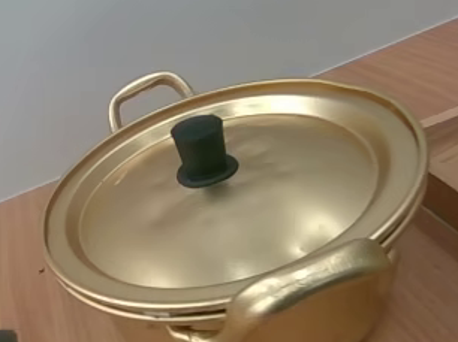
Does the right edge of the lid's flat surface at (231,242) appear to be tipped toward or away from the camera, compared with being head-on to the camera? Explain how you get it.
Normal (right, down, forward): (-0.25, -0.82, -0.52)
Result: toward the camera
